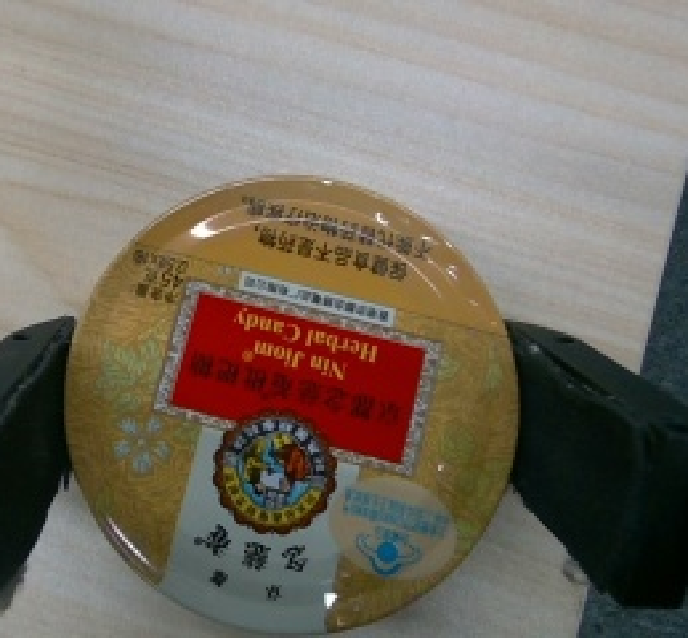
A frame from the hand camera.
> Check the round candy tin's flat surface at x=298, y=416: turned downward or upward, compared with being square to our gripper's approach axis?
Upward
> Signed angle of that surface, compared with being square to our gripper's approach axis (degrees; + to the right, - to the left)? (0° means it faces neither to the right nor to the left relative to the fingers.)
-1
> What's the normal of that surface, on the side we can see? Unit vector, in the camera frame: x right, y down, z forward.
(0.18, -0.10, -0.98)
